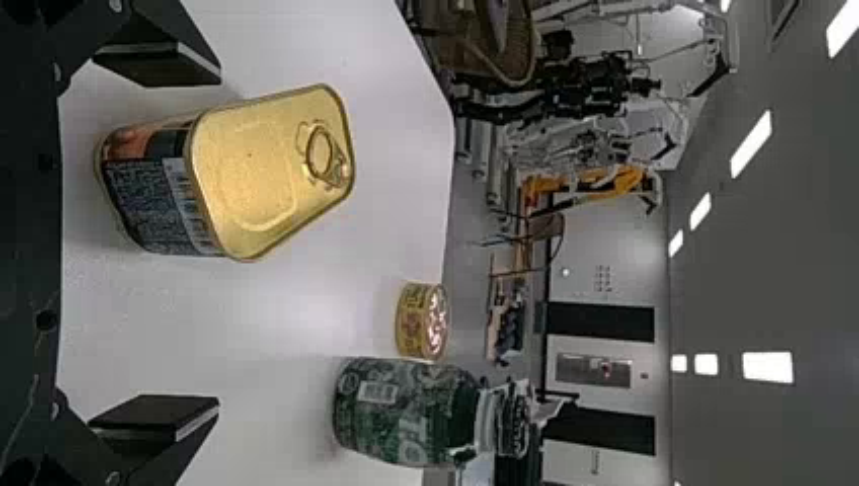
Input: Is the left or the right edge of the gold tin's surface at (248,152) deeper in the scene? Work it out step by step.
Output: Normal (right, down, forward): x=0.94, y=0.02, z=-0.34
Result: right
